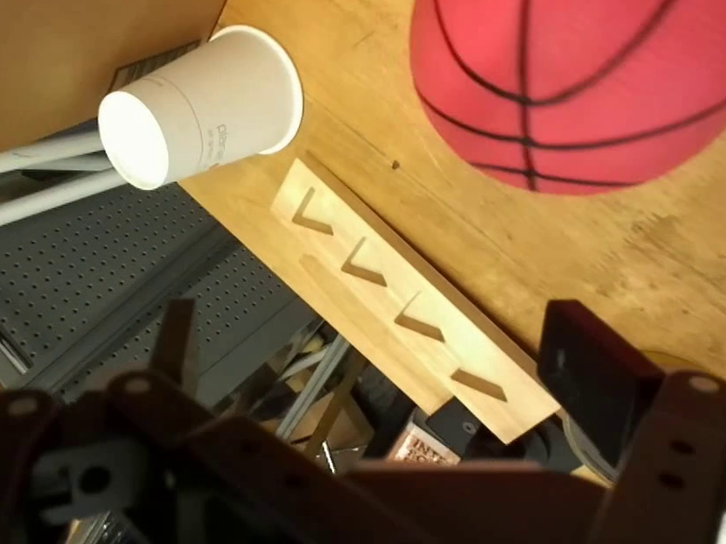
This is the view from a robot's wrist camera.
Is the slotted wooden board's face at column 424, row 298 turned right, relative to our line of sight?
no
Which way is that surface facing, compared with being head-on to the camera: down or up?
down
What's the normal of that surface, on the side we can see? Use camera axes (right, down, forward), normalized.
[-0.54, 0.38, -0.75]
